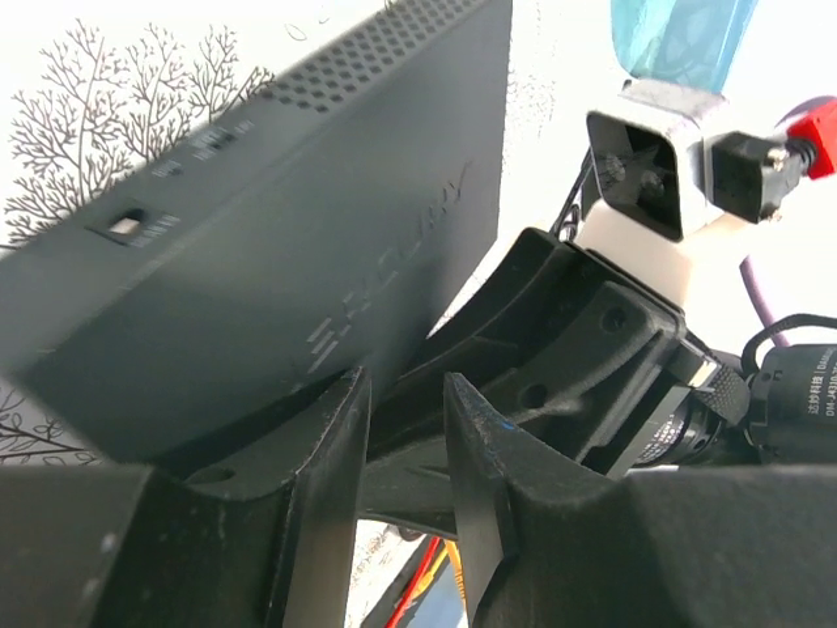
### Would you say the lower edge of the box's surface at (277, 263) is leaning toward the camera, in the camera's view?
No

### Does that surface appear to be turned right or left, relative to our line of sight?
Right

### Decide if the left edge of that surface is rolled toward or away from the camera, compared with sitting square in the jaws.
Toward the camera

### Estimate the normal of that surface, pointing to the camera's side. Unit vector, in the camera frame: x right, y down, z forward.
[0.86, 0.33, -0.38]

